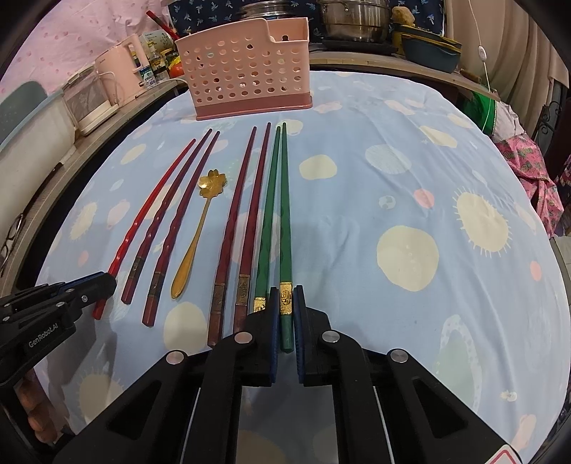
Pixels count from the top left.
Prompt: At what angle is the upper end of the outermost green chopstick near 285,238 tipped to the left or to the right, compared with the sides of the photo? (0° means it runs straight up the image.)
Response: to the left by 1 degree

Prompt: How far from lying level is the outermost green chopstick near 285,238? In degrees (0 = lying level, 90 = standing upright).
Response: 1 degree

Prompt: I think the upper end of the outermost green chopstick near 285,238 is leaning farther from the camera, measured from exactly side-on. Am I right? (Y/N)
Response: Y

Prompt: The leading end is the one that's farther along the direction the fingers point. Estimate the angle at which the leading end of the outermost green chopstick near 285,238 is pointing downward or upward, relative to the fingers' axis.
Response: upward by 40 degrees

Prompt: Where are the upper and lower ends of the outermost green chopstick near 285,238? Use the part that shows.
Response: 284,122 and 287,353

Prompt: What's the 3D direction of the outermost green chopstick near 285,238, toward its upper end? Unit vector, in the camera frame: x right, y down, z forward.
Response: (-0.01, -0.79, 0.61)

